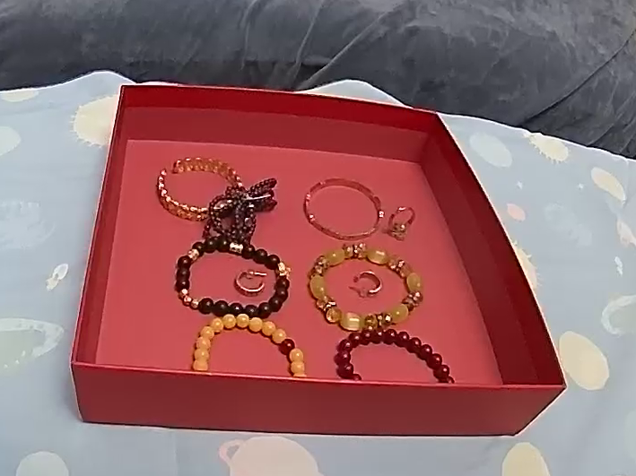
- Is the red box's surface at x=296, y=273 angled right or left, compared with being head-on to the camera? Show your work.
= Normal (right, down, forward): x=0.22, y=-0.72, z=-0.66
Result: right
